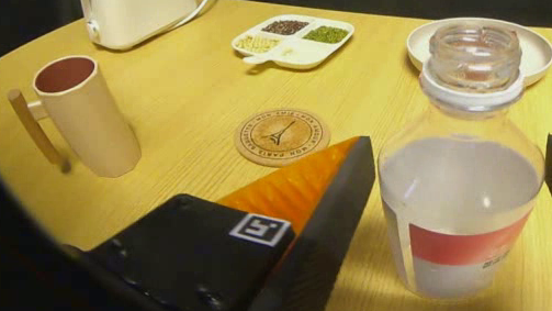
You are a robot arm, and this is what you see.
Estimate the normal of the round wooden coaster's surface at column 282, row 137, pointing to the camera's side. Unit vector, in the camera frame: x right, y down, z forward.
x=-0.26, y=-0.68, z=-0.68
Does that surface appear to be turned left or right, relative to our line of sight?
left
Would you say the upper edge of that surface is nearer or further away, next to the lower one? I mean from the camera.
further away
